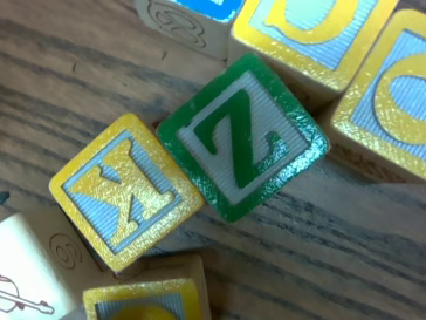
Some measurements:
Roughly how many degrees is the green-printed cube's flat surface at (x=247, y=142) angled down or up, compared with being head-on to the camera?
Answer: up by 4°
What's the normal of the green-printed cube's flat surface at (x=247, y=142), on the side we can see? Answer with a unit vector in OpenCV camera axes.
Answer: [0.00, -0.02, -1.00]
